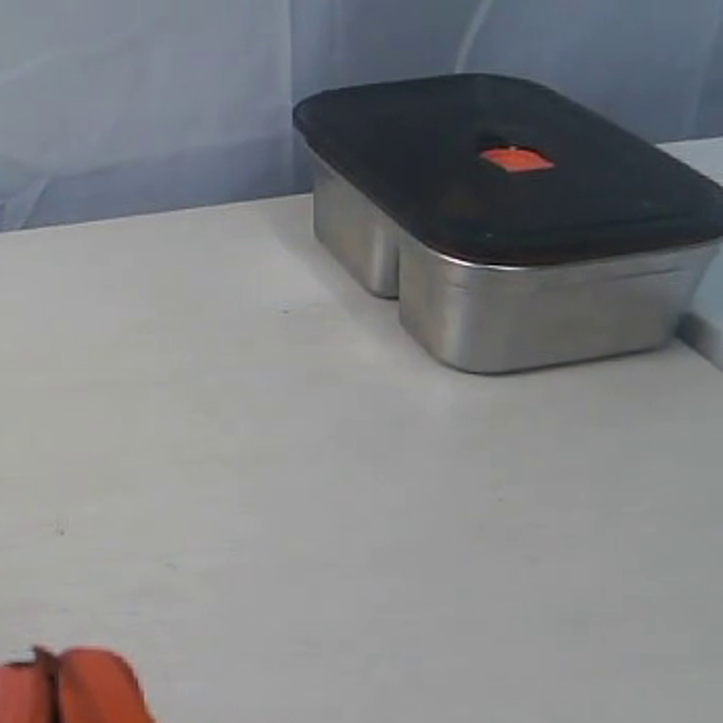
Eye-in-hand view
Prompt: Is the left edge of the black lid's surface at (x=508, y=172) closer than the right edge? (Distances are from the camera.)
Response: yes

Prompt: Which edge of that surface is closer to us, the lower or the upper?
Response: lower

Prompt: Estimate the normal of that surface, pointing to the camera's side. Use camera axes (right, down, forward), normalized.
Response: (0.08, -0.85, -0.52)

